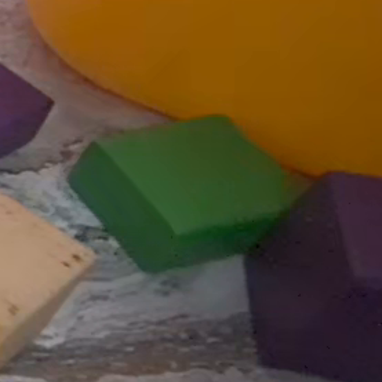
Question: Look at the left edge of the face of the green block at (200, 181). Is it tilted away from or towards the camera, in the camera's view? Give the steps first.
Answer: Normal (right, down, forward): [0.40, -0.62, -0.67]
Result: towards the camera

